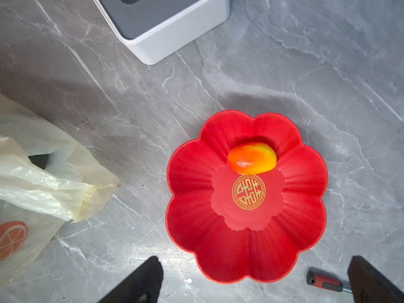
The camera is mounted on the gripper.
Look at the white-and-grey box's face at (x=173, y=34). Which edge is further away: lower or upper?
The lower edge
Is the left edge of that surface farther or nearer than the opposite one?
Nearer
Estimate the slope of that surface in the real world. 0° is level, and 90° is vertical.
90 degrees
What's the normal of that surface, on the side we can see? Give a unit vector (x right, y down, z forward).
(0.53, 0.83, -0.14)
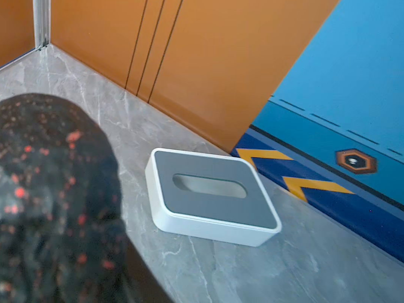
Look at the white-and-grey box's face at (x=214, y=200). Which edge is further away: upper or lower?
The upper edge
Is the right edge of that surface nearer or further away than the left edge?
Further away
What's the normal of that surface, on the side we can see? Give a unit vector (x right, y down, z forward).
(0.36, -0.60, -0.71)
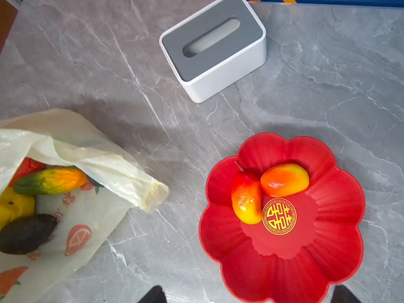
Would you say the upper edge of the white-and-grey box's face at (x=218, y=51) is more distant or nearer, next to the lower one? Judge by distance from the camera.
More distant
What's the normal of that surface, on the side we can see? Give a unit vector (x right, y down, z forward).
(-0.33, -0.33, -0.89)
